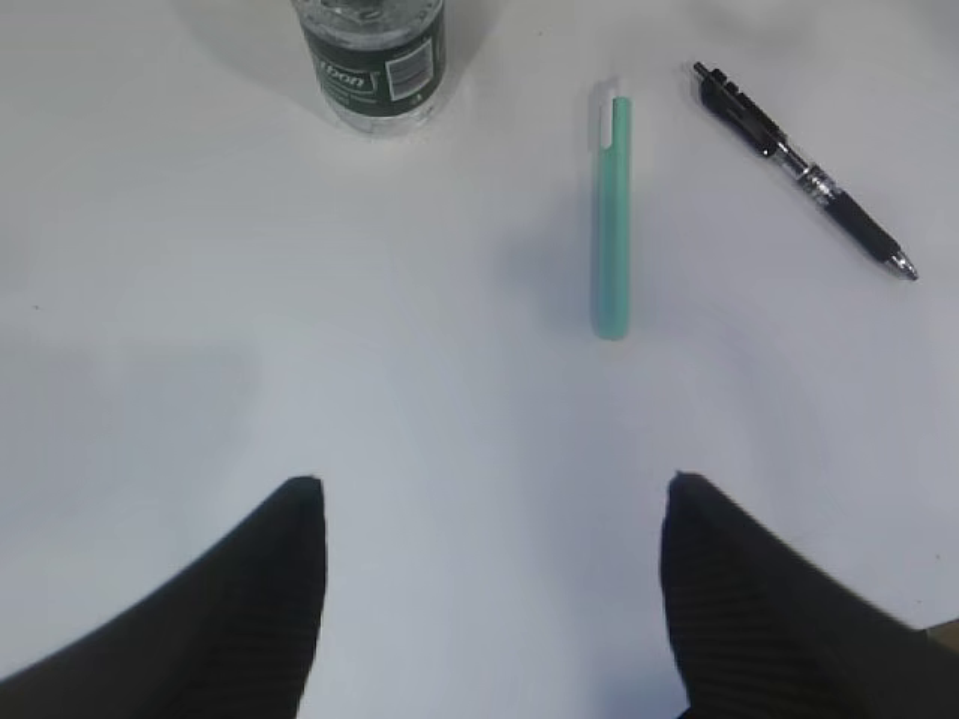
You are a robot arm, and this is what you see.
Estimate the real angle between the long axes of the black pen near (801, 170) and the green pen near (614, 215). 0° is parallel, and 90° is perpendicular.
46 deg.
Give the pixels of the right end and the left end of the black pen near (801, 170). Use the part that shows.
(917, 278) and (691, 68)
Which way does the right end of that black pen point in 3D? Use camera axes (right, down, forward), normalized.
(0.69, 0.72, -0.08)
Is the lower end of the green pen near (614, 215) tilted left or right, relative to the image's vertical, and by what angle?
Left by 1 deg.
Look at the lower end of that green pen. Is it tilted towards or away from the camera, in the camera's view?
Towards.
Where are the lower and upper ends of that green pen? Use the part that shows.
(612, 339) and (616, 84)
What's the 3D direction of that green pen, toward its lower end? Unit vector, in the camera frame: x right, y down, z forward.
(-0.04, 0.99, -0.13)
